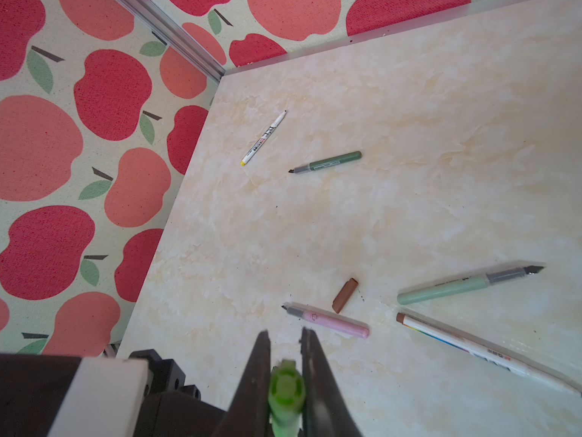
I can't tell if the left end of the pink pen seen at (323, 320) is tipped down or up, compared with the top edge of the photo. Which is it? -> up
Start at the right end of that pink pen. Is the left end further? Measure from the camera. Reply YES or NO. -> YES
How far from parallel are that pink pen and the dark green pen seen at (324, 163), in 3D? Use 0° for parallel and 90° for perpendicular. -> 7°
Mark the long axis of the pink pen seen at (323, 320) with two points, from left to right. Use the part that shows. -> (281, 306) and (368, 334)
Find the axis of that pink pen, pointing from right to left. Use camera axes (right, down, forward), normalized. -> x=-0.81, y=-0.03, z=0.59
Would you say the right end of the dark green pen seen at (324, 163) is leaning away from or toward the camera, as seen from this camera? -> toward the camera
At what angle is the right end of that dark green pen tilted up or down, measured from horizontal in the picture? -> 14° up
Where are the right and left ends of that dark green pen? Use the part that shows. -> (361, 154) and (288, 172)
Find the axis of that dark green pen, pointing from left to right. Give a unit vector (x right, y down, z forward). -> x=0.81, y=-0.09, z=-0.58
